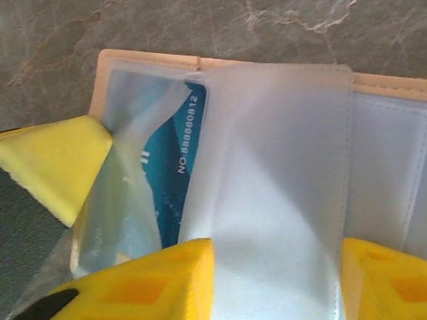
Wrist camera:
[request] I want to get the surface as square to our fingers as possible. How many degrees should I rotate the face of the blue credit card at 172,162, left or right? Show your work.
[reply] Normal (right, down, forward): (-0.62, 0.04, -0.79)
Fingers: (0.16, -0.52, 0.84)
Result: Turn it 30 deg right
